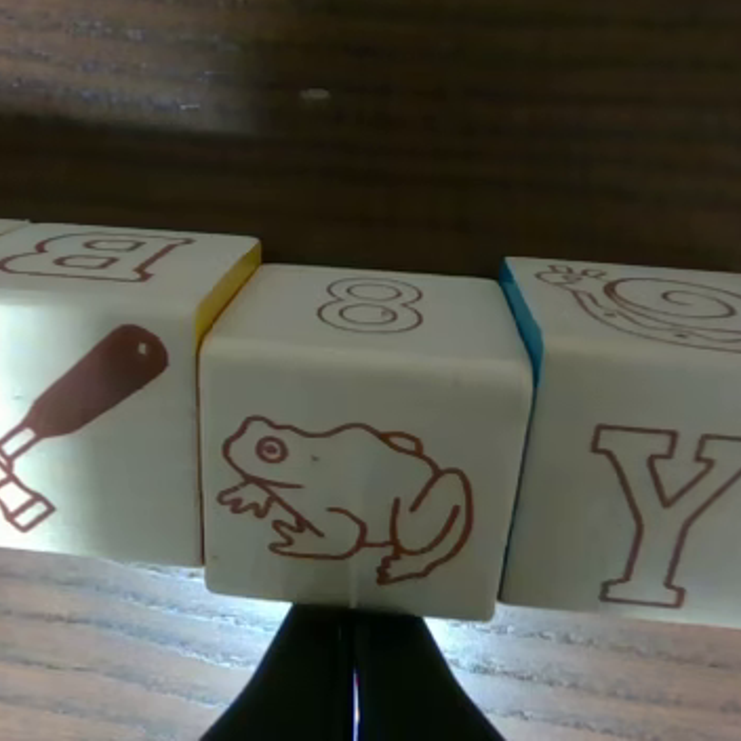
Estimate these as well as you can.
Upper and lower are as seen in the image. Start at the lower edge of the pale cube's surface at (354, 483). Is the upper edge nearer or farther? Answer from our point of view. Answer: Nearer.
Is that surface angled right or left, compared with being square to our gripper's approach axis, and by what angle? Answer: 5° left.
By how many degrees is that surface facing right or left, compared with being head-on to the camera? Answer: 5° left.
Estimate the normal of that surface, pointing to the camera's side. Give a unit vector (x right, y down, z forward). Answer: (-0.06, 0.40, -0.92)
